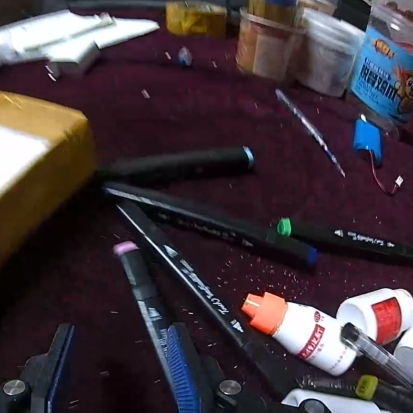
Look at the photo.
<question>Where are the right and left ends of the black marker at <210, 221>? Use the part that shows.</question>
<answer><315, 261> and <102, 187></answer>
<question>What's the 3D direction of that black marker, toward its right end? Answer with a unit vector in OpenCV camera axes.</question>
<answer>[0.95, 0.31, -0.06]</answer>
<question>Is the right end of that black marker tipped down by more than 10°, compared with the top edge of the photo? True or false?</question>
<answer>true</answer>
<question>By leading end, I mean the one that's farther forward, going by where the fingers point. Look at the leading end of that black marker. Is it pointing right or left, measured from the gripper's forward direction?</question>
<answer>left</answer>
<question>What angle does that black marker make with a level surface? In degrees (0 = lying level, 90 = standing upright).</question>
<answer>0°</answer>
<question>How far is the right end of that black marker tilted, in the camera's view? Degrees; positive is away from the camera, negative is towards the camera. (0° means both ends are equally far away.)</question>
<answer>-2</answer>
